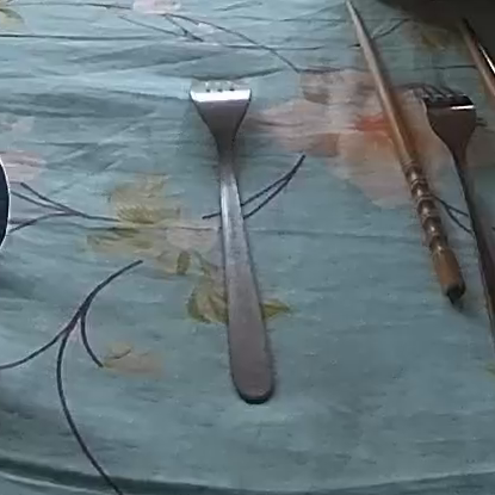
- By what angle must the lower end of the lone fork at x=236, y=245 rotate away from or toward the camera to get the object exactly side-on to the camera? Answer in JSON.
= {"turn": "away", "degrees": 47}
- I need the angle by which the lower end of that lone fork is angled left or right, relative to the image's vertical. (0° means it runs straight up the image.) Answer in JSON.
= {"direction": "right", "degrees": 7}
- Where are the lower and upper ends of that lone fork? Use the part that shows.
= x=257, y=404 and x=218, y=84
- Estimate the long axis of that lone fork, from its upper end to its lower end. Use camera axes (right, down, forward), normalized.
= [0.09, 0.72, -0.69]
